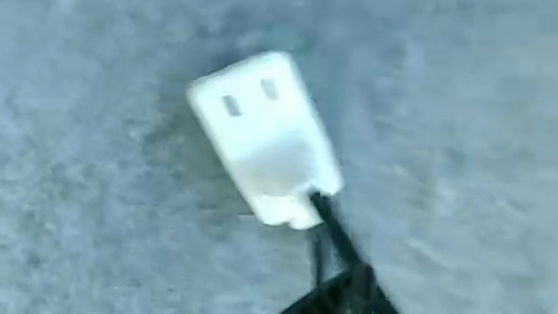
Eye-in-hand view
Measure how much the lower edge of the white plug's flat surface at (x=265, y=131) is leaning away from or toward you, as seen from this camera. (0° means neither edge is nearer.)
away from me by 5°
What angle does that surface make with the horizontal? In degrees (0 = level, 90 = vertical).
9°
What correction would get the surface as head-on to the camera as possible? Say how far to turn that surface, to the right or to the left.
0°
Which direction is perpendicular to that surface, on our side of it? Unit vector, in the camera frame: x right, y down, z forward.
x=0.02, y=0.12, z=-0.99
